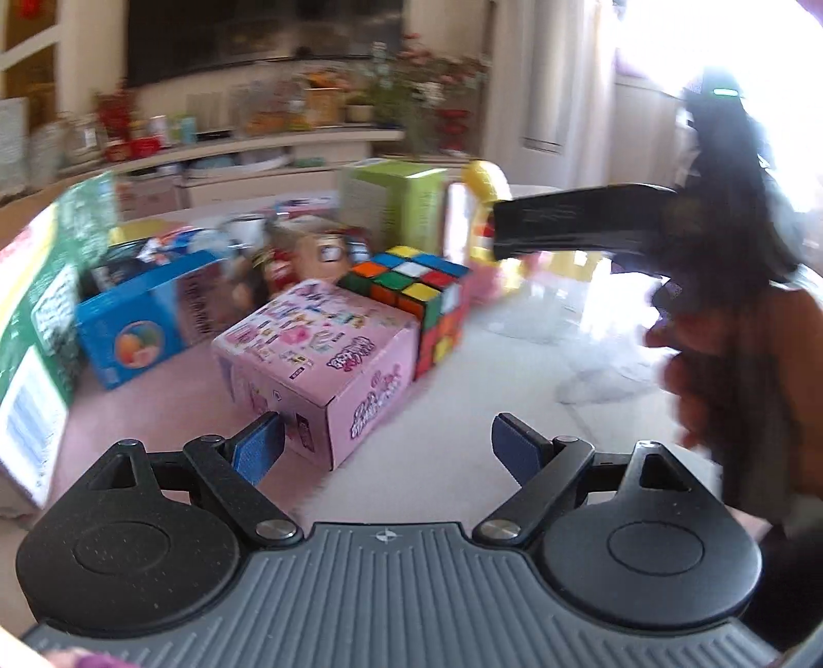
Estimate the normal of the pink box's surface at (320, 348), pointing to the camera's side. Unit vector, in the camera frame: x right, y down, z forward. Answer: x=0.07, y=-0.79, z=-0.61
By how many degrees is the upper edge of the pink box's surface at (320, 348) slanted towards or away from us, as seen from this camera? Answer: Away from us by 50°.
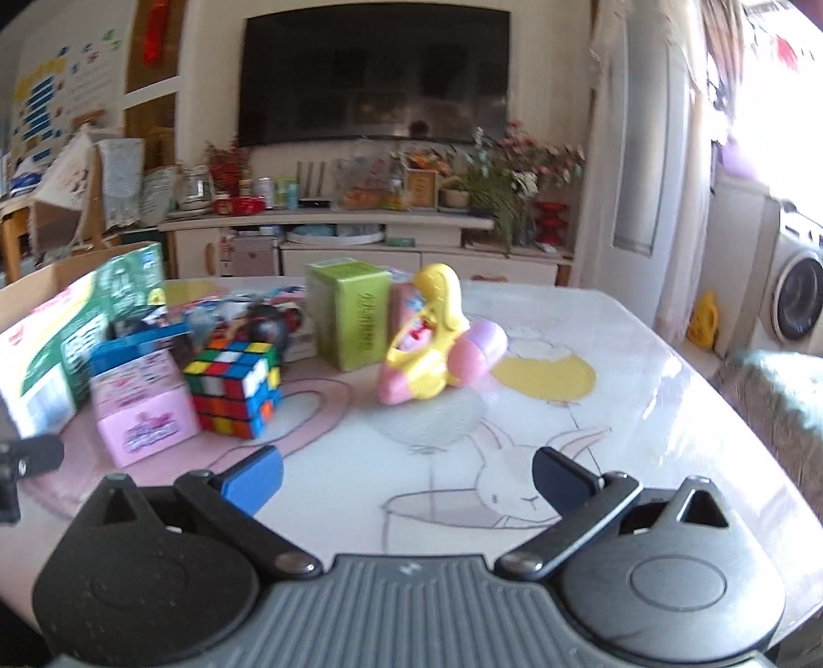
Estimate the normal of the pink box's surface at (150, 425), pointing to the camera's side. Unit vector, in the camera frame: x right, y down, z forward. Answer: x=0.74, y=0.29, z=-0.61
